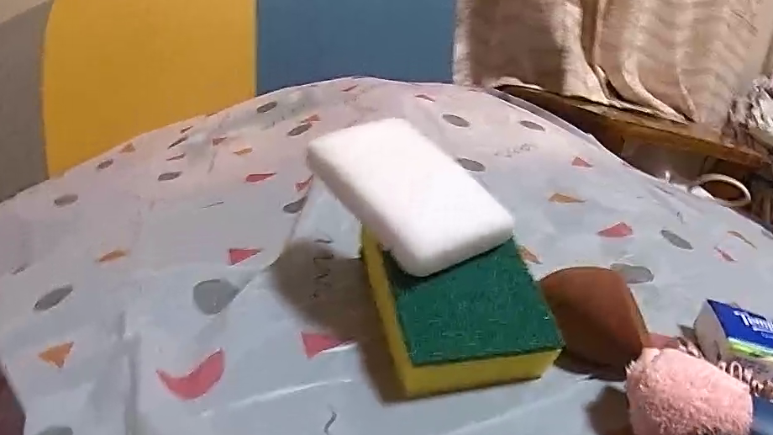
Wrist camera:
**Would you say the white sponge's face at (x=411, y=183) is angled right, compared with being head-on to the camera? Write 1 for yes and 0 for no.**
1

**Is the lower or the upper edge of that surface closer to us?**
lower

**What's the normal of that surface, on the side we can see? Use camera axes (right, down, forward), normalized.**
(0.13, -0.69, -0.71)

